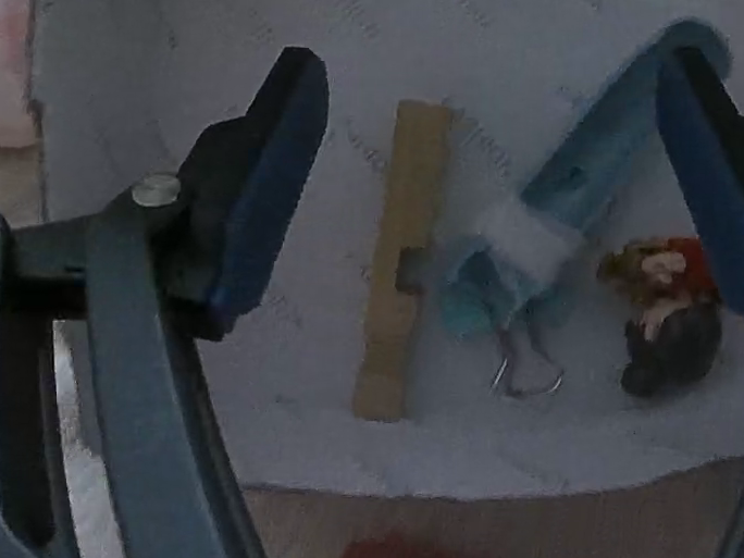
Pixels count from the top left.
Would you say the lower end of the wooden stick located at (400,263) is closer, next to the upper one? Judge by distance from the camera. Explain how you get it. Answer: Ends: lower (372,420); upper (429,102)
Axis, upper to lower (right, down, forward): (-0.17, 0.94, 0.30)
Result: No
